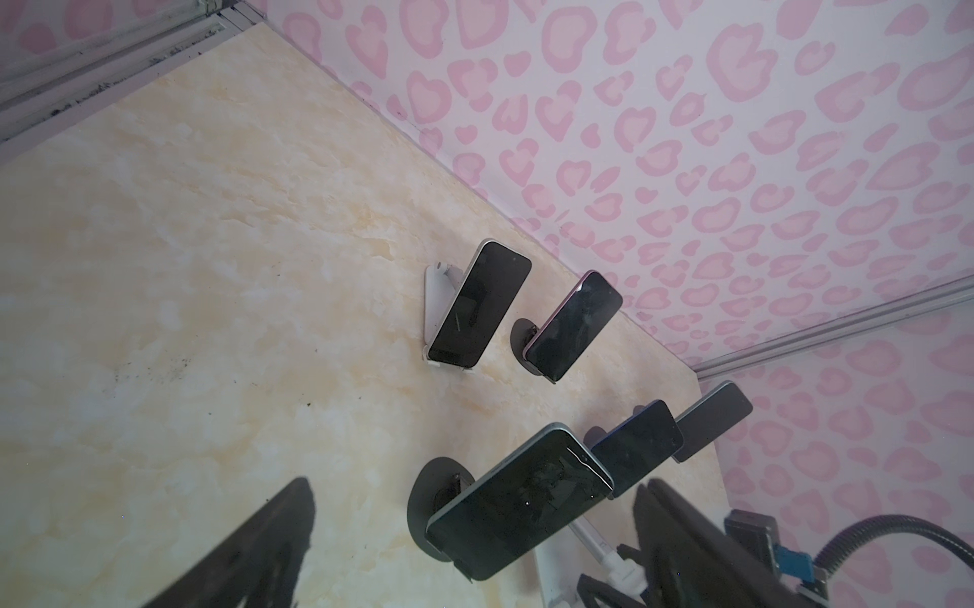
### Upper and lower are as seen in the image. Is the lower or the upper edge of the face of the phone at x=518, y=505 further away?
Lower.

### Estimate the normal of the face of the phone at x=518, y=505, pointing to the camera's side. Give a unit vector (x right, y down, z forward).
x=-0.06, y=0.24, z=-0.97

